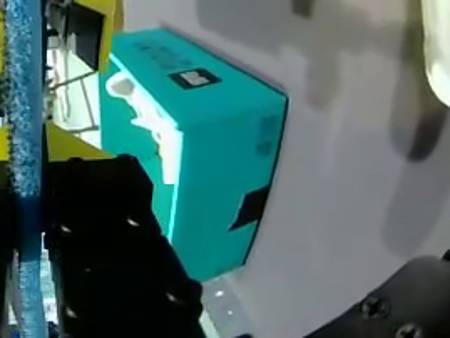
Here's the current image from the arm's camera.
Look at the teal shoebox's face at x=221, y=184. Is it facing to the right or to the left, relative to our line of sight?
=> Right.
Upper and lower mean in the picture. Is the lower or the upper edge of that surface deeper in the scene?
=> Lower.
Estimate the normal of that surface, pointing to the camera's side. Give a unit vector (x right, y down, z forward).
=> [0.54, 0.52, -0.66]
